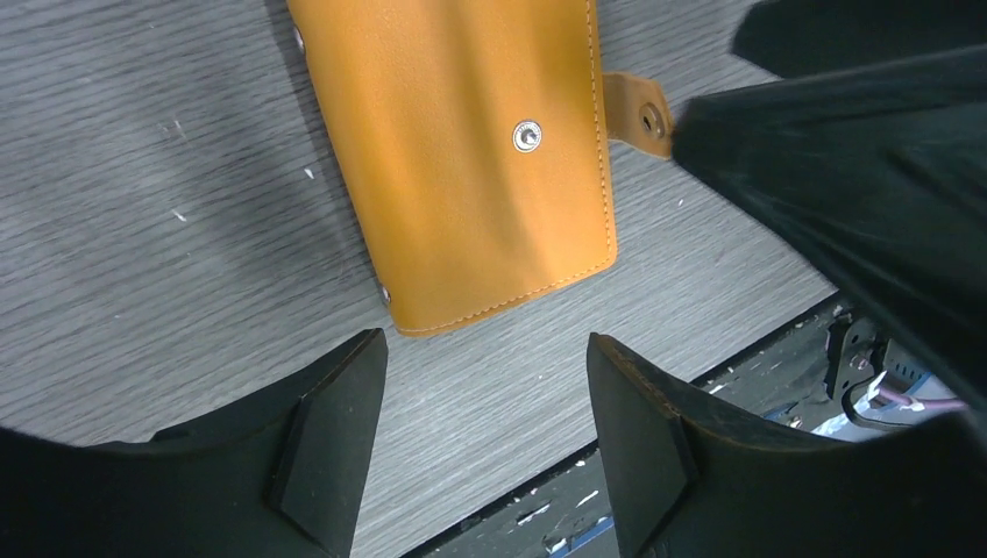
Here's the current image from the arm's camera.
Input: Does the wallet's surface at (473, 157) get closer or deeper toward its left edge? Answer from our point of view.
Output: closer
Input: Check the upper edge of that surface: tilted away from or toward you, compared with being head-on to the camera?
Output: toward
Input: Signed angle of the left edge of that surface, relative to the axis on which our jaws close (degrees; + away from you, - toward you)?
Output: -20
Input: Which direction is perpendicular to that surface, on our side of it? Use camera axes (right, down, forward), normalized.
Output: (0.35, 0.43, -0.83)
